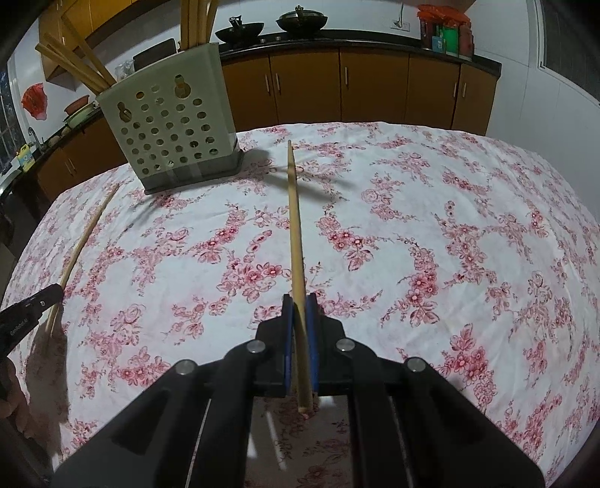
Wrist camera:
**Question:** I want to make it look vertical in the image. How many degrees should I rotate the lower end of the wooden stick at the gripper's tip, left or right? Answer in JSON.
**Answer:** {"turn": "left", "degrees": 3}

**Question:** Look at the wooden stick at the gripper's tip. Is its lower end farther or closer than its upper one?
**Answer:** Closer

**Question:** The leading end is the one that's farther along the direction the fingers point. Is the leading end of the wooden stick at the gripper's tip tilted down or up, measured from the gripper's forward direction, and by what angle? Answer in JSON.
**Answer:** {"direction": "up", "degrees": 31}

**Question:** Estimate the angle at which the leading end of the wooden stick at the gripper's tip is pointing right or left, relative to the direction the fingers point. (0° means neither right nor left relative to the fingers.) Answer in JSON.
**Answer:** {"direction": "left", "degrees": 3}

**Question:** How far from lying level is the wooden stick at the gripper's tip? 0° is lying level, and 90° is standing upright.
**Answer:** 4°

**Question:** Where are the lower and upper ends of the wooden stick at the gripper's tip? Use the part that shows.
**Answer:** 305,413 and 290,140

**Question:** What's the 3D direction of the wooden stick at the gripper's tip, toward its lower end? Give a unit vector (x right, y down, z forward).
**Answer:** (0.05, 0.71, -0.70)

